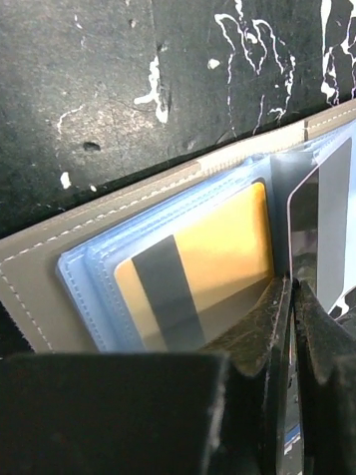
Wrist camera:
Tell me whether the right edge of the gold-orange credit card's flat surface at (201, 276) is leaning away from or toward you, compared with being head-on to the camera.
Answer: away from me
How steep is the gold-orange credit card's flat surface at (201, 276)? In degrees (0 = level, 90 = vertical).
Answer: 5 deg
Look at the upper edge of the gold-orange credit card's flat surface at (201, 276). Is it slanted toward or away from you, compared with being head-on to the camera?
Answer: toward me
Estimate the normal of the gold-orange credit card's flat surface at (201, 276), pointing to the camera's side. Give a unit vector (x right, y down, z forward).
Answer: [0.55, 0.32, -0.77]
